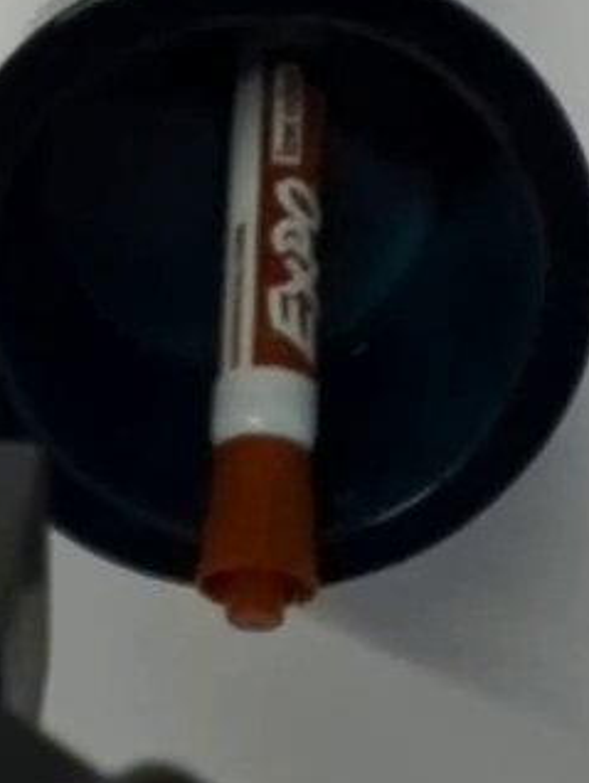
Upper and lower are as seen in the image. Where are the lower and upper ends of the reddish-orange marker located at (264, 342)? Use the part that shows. (248, 629) and (281, 57)
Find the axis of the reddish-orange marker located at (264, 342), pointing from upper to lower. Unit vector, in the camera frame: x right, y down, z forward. x=-0.04, y=0.89, z=-0.45
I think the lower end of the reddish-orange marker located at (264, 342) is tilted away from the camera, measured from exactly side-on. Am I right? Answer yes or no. no
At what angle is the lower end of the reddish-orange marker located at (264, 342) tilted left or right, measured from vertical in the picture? left by 3°
